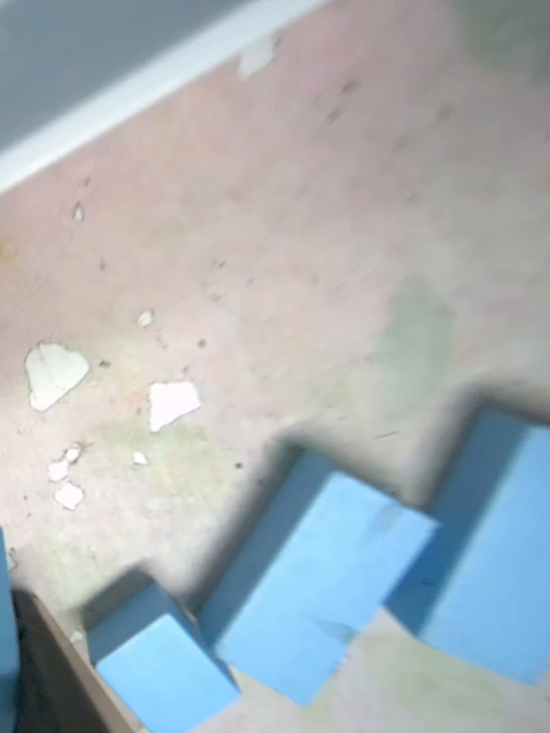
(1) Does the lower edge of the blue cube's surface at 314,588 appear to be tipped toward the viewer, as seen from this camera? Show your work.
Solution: Normal (right, down, forward): x=0.40, y=0.21, z=-0.89
Result: no
